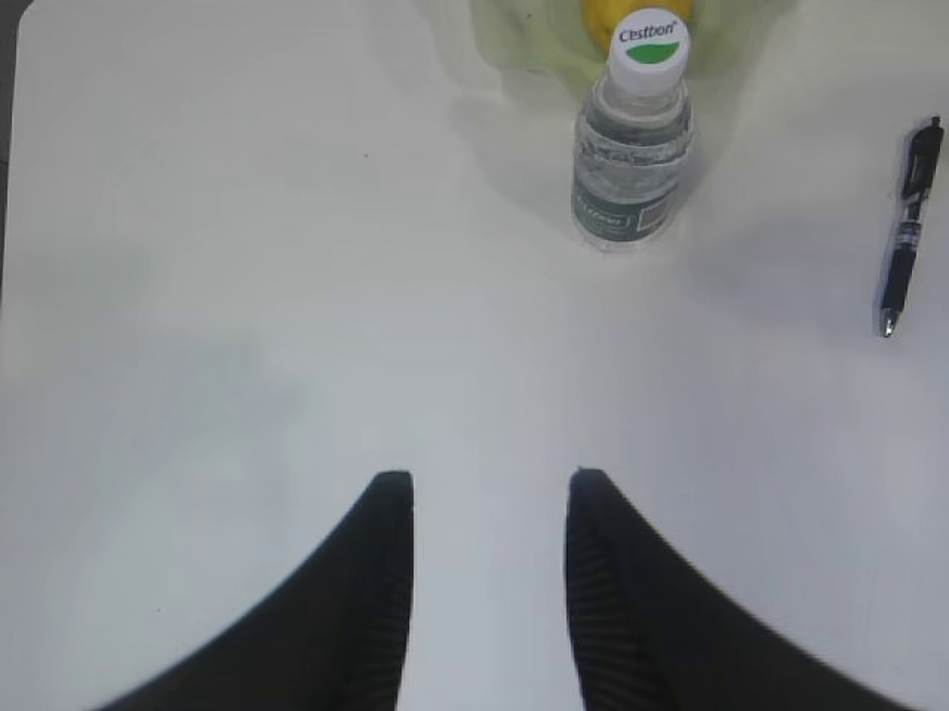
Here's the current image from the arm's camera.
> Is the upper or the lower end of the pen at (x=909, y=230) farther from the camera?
Upper.
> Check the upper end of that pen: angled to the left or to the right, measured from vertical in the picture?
Right.
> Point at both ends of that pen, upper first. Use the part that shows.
(x=933, y=117) and (x=886, y=337)
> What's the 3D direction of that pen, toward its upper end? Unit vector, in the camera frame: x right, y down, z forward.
(0.32, -0.93, 0.20)
